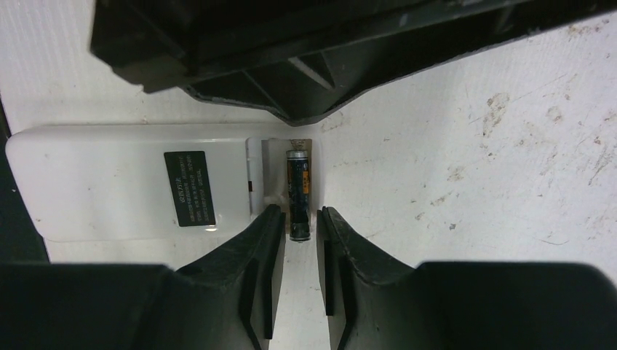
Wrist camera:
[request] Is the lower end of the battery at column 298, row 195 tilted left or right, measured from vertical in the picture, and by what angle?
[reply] 2 deg right.
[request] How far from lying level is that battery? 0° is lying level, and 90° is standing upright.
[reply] 14 deg.
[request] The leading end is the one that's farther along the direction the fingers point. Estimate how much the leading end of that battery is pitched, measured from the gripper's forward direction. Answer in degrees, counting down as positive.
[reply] -50
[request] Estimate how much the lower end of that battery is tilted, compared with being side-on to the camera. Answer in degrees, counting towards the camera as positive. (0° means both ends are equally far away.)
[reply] -14
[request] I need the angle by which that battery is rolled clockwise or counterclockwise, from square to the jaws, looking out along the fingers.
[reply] 2 deg counterclockwise.
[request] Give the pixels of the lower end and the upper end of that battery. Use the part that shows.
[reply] column 300, row 241 and column 297, row 149
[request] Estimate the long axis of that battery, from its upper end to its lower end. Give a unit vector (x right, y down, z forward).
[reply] x=0.03, y=0.98, z=0.18
